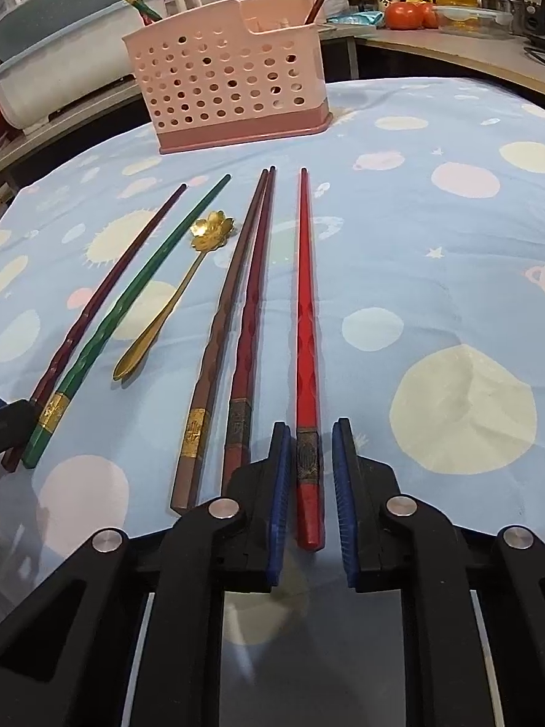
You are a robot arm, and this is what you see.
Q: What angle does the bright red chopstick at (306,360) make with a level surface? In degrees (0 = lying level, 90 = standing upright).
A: 1°
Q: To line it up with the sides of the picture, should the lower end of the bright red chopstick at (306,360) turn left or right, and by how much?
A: Turn it left by 1°
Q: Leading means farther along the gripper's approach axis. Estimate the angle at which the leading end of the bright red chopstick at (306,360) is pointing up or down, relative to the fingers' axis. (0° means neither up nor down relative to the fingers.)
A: Up by 35°
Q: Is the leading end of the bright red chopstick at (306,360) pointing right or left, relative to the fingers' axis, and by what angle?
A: Left by 1°
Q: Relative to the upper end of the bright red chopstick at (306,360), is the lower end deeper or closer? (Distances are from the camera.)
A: Closer
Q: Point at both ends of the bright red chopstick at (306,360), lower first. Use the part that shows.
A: (310,552) and (304,168)
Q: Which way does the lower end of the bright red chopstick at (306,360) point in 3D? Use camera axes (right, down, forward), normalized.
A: [-0.05, 0.80, -0.60]
